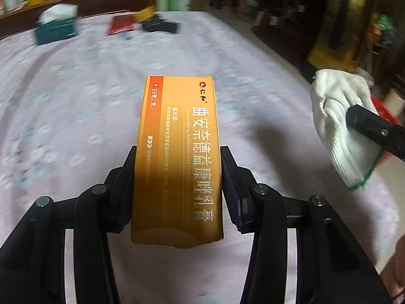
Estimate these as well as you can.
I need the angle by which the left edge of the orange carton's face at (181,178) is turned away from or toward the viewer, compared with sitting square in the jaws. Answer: 3° toward the viewer
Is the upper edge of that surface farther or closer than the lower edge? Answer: Farther
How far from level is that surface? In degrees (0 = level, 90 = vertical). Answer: 12°
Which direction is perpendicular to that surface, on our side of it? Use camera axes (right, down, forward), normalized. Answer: [0.15, -0.41, -0.90]
